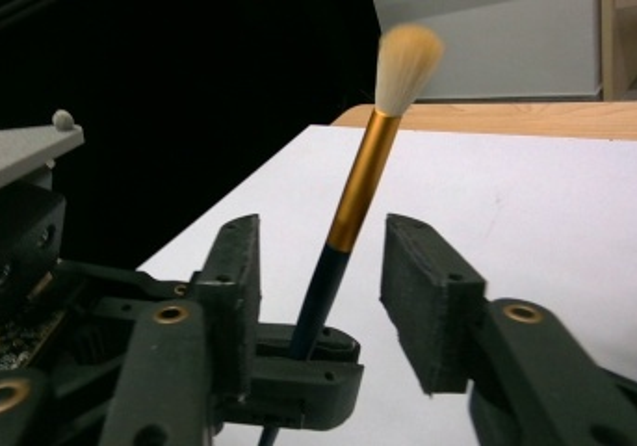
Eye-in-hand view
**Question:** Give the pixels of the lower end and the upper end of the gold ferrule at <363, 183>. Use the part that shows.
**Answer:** <337, 250> and <390, 112>

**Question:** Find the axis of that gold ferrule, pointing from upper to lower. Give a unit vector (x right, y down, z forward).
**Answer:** x=-0.29, y=0.83, z=0.48

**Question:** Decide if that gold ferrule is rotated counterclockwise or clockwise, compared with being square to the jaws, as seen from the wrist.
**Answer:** clockwise

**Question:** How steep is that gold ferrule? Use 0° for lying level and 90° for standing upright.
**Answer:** 51 degrees

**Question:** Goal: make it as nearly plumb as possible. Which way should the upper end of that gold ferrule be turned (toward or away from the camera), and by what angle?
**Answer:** turn it toward the camera by 2 degrees

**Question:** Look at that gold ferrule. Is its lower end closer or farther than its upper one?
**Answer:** farther

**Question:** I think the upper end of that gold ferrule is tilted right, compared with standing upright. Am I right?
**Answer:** yes

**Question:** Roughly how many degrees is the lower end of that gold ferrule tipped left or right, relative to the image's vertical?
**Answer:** left by 21 degrees

